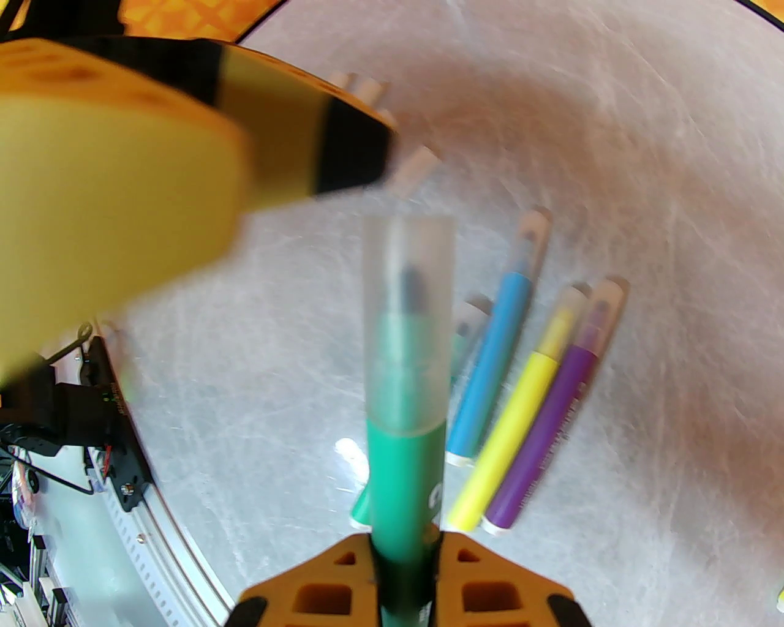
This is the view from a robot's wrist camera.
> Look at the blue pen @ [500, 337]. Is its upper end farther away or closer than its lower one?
farther away
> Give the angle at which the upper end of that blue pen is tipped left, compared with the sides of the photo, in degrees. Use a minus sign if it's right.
-18
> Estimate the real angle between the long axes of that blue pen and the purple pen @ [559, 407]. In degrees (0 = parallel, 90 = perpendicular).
8°
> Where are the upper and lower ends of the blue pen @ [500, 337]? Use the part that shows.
[539, 207] and [453, 465]
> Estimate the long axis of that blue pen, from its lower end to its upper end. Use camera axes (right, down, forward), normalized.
x=0.36, y=-0.91, z=0.21
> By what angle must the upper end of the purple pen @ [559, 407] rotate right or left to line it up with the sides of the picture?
turn it left by 26°
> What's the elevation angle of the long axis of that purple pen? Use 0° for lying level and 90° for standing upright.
6°
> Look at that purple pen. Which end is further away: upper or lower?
upper
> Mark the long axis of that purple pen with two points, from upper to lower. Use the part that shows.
[615, 276] and [489, 532]
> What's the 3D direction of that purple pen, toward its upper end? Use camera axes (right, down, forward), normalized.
x=0.49, y=-0.86, z=0.15
